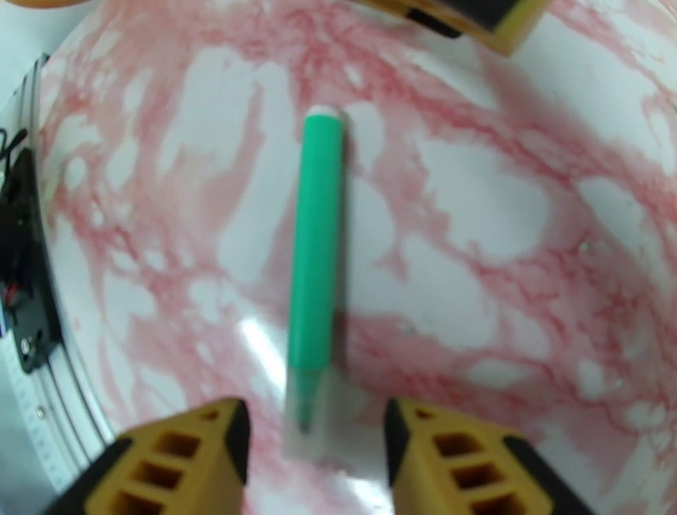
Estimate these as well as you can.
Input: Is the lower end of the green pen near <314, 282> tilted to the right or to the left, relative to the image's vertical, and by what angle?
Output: to the left by 4 degrees
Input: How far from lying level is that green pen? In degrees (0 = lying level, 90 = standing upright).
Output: 3 degrees
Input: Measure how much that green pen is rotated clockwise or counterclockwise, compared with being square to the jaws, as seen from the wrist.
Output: clockwise by 5 degrees
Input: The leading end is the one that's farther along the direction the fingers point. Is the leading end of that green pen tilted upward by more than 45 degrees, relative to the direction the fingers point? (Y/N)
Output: Y
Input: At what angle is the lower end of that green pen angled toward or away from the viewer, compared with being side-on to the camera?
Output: toward the viewer by 2 degrees
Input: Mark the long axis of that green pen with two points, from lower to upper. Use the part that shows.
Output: <303, 454> and <325, 106>
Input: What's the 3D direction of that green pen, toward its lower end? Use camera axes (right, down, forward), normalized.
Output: (-0.06, 0.99, -0.10)
